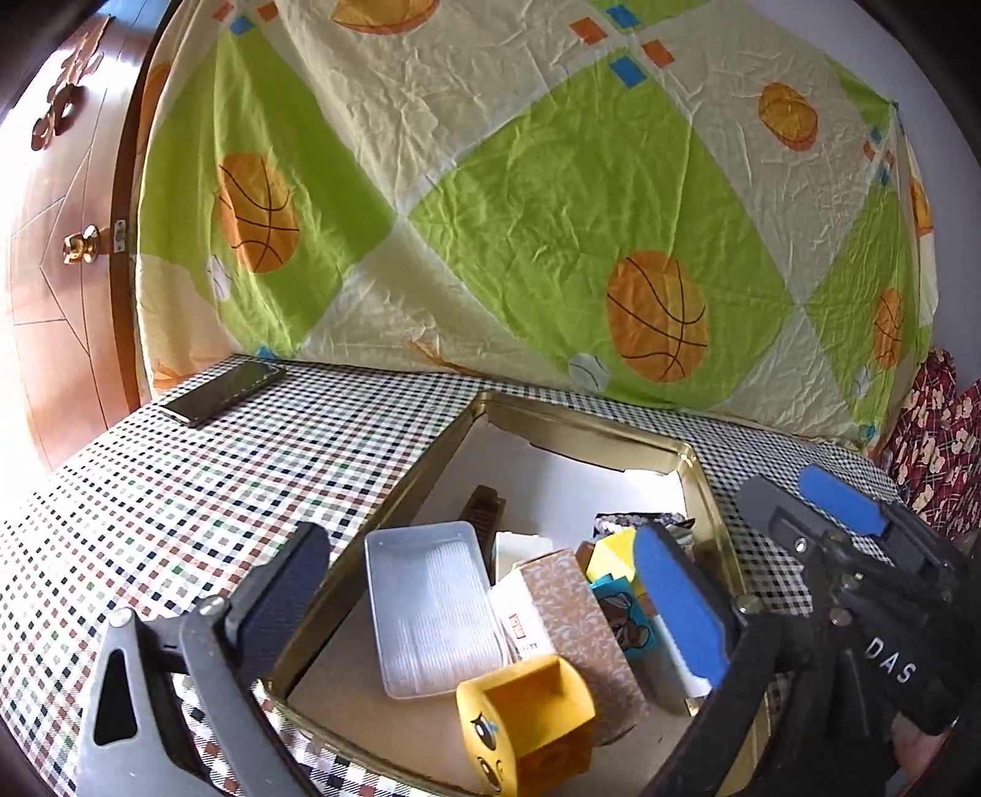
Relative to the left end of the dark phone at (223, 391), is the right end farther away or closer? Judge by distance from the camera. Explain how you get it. Ends: right (282, 361); left (167, 423)
Axis, left to right (right, down, forward): x=0.24, y=-0.37, z=0.90
Result: farther away
